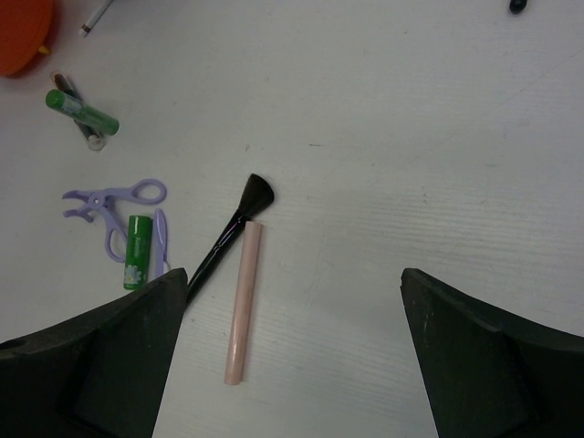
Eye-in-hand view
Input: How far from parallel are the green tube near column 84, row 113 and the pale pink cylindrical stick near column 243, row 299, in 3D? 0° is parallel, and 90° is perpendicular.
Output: 90 deg
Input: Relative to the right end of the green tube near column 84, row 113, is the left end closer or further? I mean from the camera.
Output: closer
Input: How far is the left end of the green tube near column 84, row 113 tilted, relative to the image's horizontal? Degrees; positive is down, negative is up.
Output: -26
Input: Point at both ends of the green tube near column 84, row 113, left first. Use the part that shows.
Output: column 46, row 95 and column 117, row 130
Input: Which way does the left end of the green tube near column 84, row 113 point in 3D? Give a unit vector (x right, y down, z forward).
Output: (-0.35, -0.16, -0.92)
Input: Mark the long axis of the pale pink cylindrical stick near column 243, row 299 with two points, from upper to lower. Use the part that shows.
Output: column 254, row 221 and column 232, row 384
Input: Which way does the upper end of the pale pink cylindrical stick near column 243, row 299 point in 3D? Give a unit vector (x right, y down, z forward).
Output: (0.12, -0.99, 0.12)
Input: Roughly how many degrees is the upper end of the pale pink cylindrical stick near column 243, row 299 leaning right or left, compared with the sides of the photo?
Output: right by 8 deg
